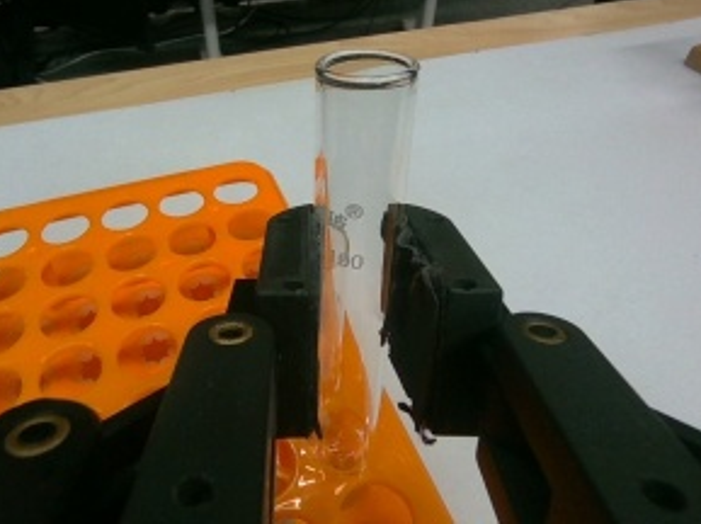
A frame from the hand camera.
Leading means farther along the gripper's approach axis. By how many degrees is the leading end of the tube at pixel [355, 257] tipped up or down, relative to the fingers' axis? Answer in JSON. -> {"direction": "down", "degrees": 72}
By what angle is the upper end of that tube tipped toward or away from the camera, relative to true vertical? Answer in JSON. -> {"direction": "away", "degrees": 8}
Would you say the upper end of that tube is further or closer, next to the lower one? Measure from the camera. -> Closer
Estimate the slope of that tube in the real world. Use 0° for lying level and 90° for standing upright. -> 82 degrees
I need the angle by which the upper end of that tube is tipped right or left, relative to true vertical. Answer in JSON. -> {"direction": "left", "degrees": 3}
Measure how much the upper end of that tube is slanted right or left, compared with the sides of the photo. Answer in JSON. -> {"direction": "right", "degrees": 2}
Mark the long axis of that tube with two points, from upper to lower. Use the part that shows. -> [362, 51] and [347, 470]
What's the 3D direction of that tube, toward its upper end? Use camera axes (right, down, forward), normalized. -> (0.02, -0.78, -0.62)
